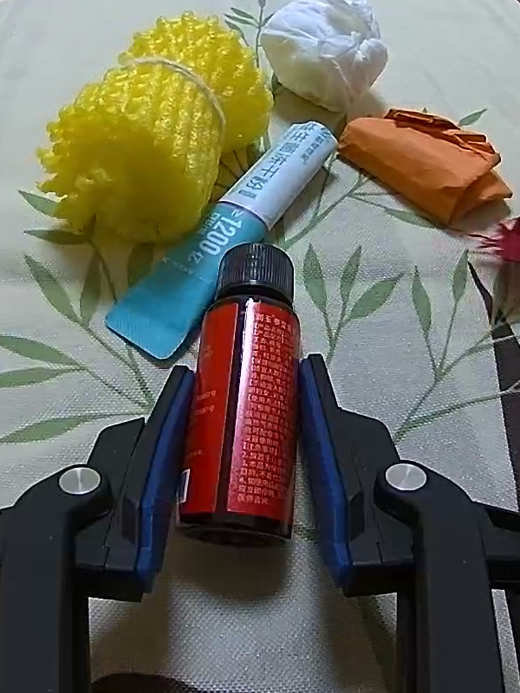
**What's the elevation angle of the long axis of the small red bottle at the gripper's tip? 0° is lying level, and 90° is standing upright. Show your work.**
Ends: upper (x=265, y=243); lower (x=226, y=543)
Axis, lower to upper (right, down, forward): [0.10, -0.84, 0.53]
Up: [0.01, -0.49, -0.87]
Result: 2 degrees.

